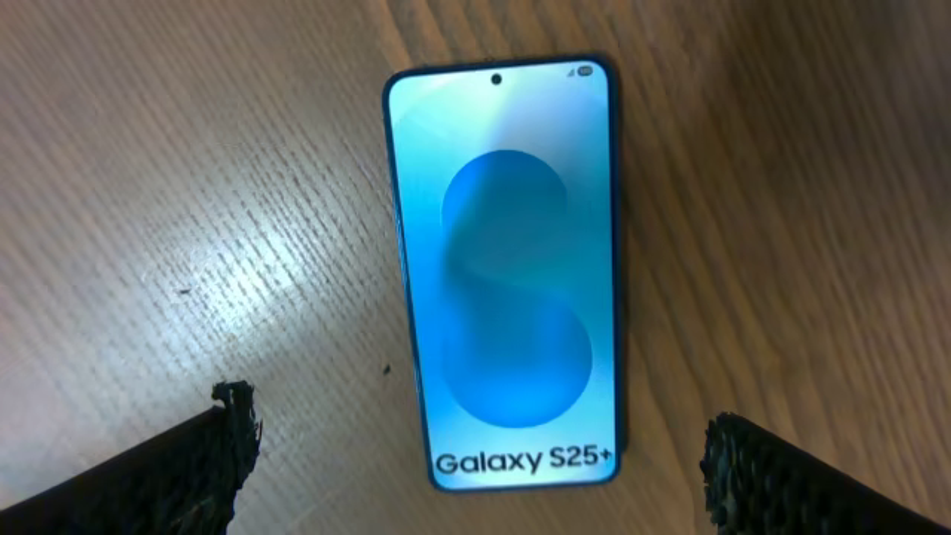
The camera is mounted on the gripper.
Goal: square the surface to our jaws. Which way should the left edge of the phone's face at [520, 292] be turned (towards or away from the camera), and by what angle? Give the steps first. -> Normal (right, down, forward): (0.01, 0.24, -0.97)
Line between the fingertips: (1.00, 0.01, -0.01)
Result: turn it away from the camera by 1°
